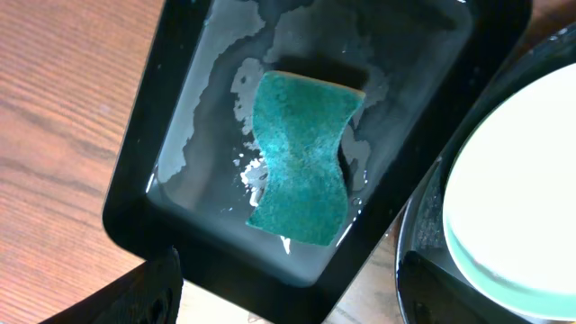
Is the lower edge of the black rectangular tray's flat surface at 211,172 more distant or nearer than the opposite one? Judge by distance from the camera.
More distant.

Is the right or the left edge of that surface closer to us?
The right edge.

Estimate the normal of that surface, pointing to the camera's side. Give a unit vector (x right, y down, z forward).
[-0.13, 0.28, -0.95]

